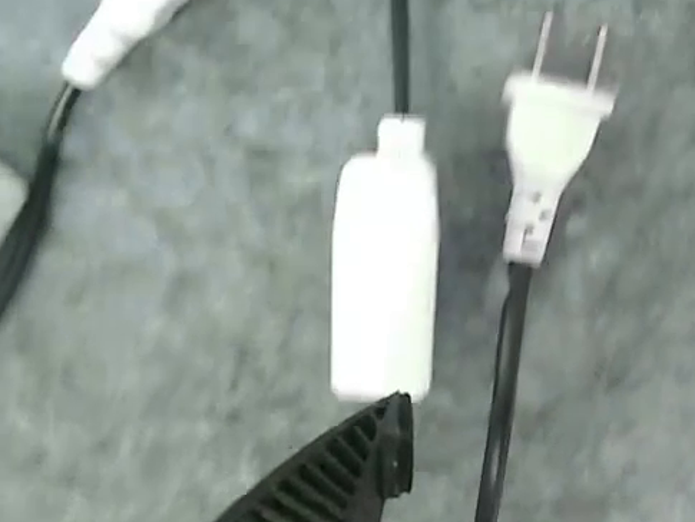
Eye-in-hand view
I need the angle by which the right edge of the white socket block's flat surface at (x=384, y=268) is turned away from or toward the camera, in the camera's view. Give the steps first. Normal (right, down, forward): (-0.08, 0.12, -0.99)
Result: Toward the camera by 2°.
